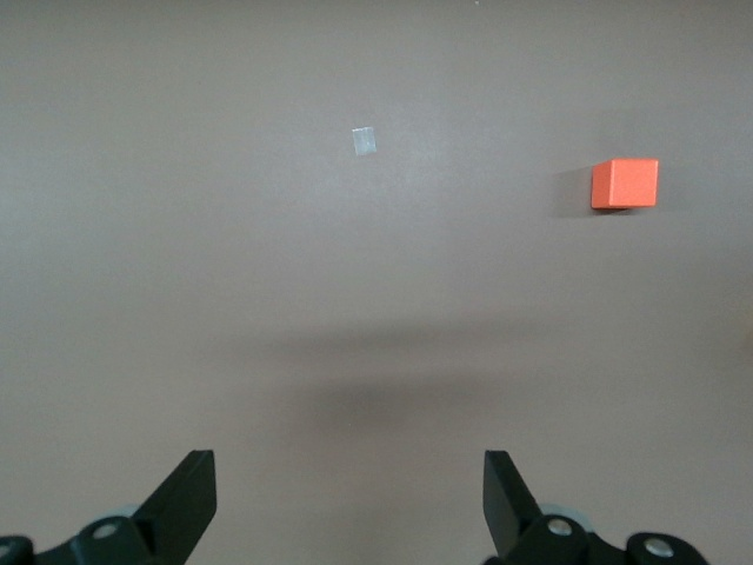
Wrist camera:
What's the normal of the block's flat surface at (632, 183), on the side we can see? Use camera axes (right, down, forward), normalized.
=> x=-0.06, y=0.12, z=-0.99
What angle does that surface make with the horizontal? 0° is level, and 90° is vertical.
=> 1 deg
